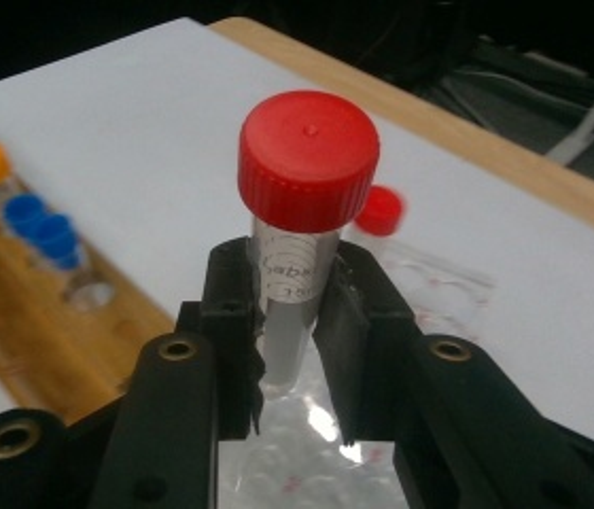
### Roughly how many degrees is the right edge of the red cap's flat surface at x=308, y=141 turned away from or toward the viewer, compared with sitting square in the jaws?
0°.

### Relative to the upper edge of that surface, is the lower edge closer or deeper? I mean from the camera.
Closer.

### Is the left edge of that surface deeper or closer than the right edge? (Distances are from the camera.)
Closer.

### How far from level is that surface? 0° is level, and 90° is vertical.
10°.

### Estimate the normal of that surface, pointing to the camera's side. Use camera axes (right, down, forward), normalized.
x=0.12, y=-0.52, z=-0.85

